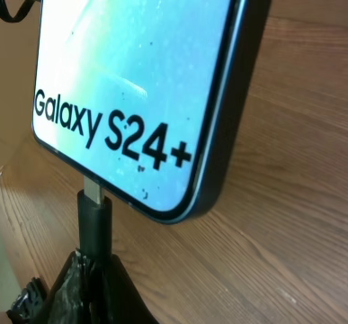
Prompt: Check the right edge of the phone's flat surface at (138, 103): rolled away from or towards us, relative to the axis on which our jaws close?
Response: Towards us

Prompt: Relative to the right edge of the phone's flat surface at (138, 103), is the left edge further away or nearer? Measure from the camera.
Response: Further away

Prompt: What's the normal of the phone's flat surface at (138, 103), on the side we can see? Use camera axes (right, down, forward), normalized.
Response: [-0.56, 0.02, -0.83]

